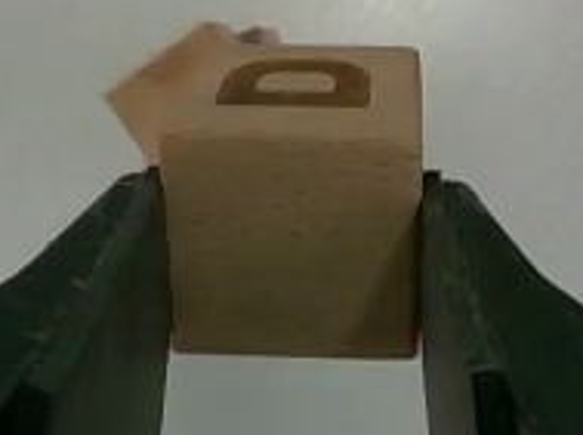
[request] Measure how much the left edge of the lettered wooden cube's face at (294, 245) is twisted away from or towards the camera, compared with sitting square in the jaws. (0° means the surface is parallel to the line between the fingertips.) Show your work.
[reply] Normal (right, down, forward): (-0.10, 0.47, -0.88)
Line between the fingertips: (1.00, -0.01, -0.05)
Result: Away from the camera by 4 degrees.
